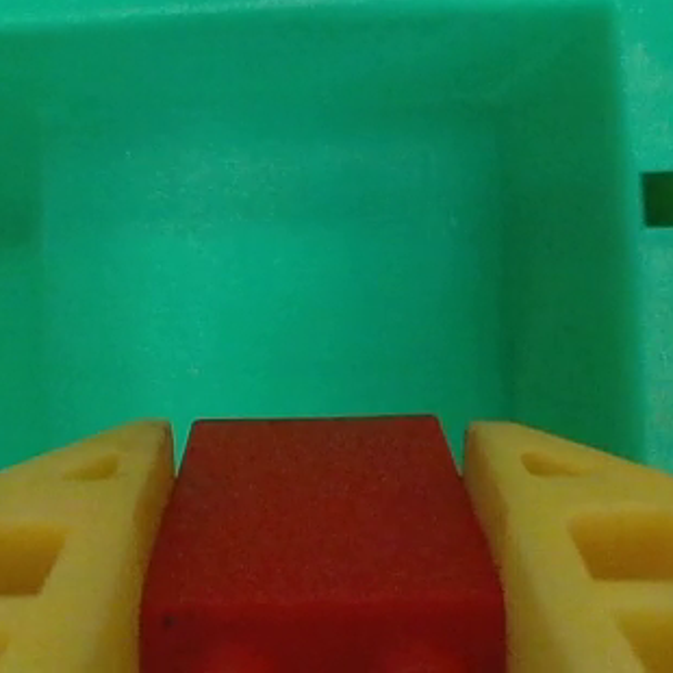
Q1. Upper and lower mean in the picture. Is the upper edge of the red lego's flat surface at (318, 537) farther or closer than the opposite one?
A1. Farther

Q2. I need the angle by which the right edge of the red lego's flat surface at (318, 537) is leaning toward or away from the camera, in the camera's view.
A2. 3 degrees toward

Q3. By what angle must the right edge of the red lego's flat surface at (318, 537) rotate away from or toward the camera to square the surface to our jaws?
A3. Turn it 1 degree away from the camera

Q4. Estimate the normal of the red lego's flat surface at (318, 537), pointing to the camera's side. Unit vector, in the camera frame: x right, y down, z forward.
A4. x=-0.02, y=-0.95, z=-0.33

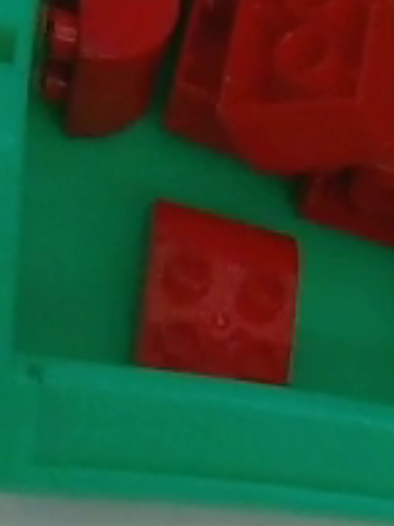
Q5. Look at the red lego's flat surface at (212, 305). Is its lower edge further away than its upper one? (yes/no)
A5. No

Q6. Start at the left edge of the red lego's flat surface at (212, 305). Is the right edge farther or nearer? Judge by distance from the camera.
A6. Farther

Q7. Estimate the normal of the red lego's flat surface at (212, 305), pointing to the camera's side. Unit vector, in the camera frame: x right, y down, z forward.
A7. x=0.22, y=-0.45, z=-0.87

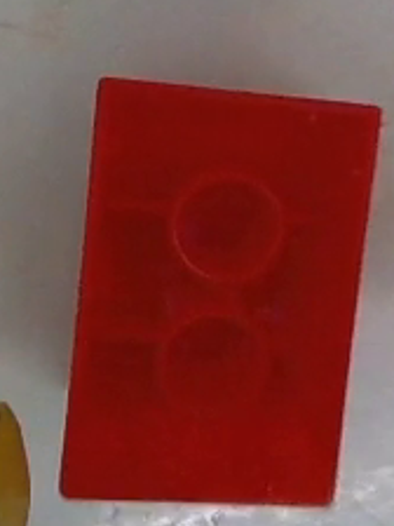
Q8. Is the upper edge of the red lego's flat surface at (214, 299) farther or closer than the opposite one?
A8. Closer

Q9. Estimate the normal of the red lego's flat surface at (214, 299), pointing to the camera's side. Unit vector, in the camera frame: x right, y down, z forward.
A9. x=0.07, y=0.25, z=-0.97

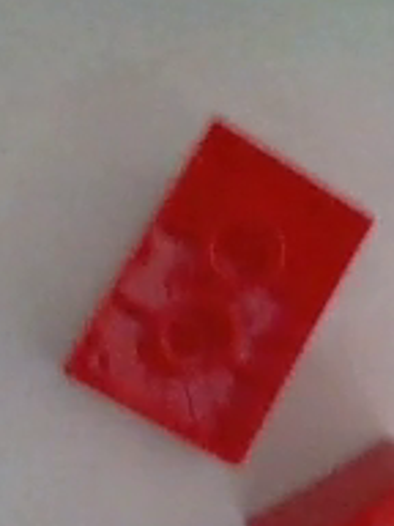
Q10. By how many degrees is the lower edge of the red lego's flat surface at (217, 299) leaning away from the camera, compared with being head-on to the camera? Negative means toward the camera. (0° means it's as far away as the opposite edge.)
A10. -3

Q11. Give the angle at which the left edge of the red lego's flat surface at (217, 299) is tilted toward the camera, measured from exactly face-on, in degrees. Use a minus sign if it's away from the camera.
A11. 7

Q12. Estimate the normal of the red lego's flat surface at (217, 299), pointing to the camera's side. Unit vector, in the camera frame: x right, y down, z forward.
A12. x=0.11, y=-0.09, z=-0.99

